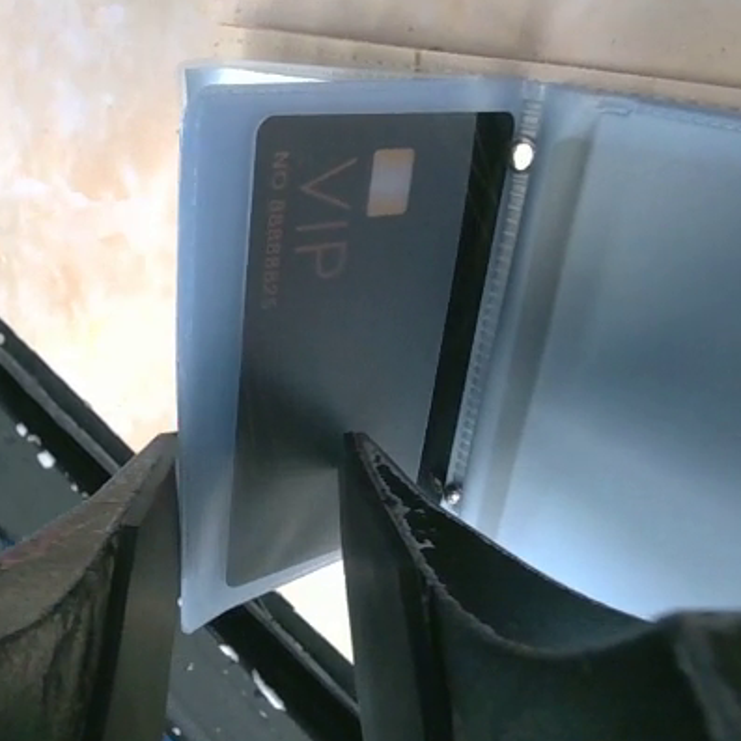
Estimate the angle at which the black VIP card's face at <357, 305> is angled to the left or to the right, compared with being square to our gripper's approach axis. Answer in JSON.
{"direction": "right", "degrees": 39}
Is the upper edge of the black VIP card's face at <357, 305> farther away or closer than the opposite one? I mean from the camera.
Closer.
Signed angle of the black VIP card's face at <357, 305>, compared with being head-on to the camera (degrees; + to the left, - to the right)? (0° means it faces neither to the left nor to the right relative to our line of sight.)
-46
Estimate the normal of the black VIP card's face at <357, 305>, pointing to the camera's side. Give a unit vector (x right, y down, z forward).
[0.68, 0.40, -0.62]
